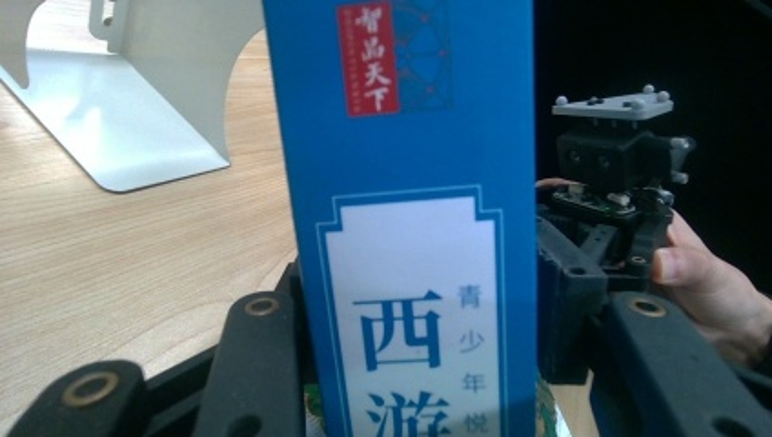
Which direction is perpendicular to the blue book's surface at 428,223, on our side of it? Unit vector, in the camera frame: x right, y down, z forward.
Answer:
x=-0.06, y=0.29, z=-0.96
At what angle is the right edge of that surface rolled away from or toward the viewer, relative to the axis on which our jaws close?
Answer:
Toward the viewer by 3°.
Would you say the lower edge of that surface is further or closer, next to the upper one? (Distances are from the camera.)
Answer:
Further.
